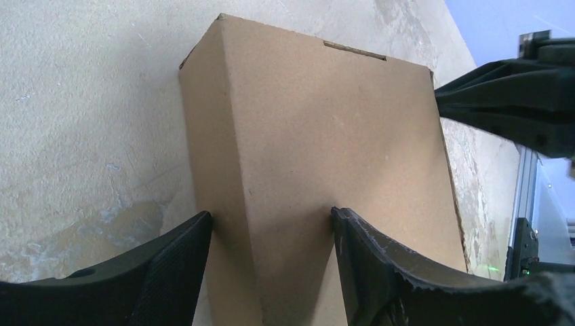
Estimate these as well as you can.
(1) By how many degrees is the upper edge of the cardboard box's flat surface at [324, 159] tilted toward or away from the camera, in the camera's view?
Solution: away by 13 degrees
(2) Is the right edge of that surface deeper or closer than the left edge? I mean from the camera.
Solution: deeper
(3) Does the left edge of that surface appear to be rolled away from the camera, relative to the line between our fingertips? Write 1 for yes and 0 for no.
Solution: 0
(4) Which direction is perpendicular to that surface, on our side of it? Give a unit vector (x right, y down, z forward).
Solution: [0.57, -0.16, -0.81]
